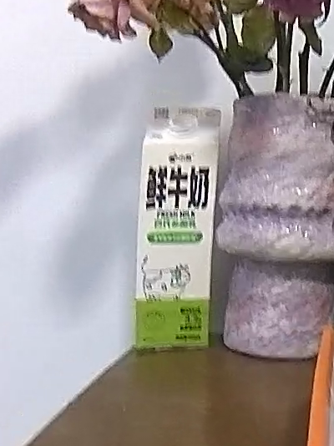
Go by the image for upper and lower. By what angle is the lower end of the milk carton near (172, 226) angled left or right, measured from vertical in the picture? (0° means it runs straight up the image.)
Left by 2°.
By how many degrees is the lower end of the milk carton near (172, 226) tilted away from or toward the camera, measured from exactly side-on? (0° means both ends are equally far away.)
Away from the camera by 3°.
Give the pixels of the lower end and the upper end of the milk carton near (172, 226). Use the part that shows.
(172, 347) and (179, 106)
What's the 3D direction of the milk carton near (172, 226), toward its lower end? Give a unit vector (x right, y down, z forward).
[0.00, 1.00, 0.05]
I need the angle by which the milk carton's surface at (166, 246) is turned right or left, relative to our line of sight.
Left by 3°.
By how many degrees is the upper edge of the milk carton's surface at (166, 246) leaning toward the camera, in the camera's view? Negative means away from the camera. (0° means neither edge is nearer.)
6
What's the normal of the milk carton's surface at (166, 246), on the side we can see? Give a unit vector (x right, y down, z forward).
[-0.06, 0.06, -1.00]
